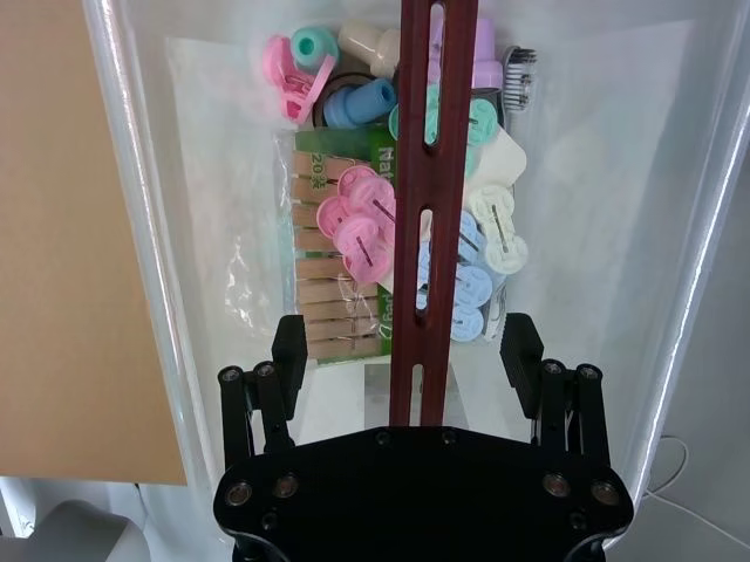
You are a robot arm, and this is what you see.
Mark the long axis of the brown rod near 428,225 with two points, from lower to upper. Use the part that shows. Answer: 416,427 and 440,0
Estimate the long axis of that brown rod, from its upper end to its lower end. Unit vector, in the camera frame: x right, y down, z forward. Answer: [-0.02, 0.94, 0.35]
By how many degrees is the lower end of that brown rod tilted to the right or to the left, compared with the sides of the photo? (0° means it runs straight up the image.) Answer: to the left by 3 degrees
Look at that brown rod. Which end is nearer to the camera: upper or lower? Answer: the upper end
